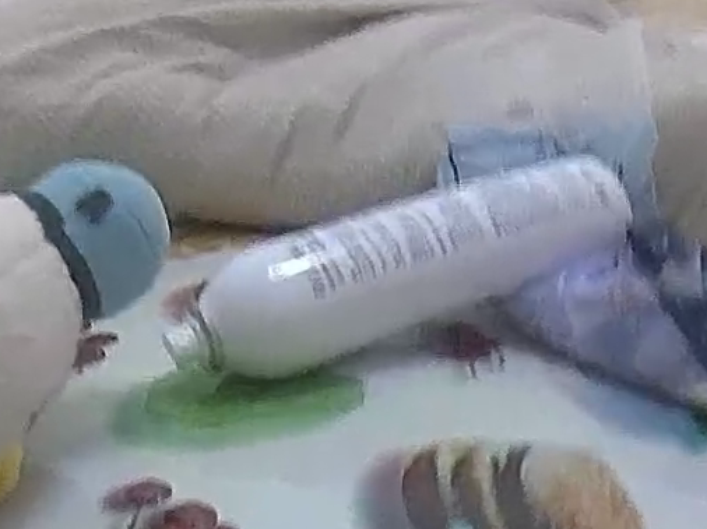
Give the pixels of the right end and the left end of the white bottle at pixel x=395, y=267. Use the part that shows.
x=624, y=190 and x=172, y=360
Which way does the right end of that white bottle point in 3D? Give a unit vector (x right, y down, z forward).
x=0.85, y=-0.33, z=0.41
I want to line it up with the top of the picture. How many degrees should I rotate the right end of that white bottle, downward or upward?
turn it down by 21°
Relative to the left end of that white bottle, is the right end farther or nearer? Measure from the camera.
farther
